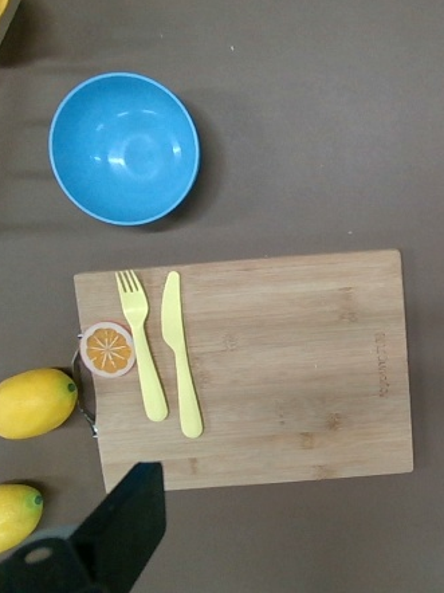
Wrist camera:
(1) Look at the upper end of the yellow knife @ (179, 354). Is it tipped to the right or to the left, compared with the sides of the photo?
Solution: left
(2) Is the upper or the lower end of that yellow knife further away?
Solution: lower
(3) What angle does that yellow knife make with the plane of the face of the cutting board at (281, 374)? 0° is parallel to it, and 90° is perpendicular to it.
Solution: 0°
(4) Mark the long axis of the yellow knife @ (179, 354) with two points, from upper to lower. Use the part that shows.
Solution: (165, 272) and (194, 437)
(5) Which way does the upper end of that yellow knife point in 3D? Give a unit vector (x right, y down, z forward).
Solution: (-0.16, -0.98, -0.12)
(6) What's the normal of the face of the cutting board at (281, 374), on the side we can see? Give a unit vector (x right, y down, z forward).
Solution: (-0.23, 0.17, -0.96)
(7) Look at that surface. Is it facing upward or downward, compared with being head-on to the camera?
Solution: down
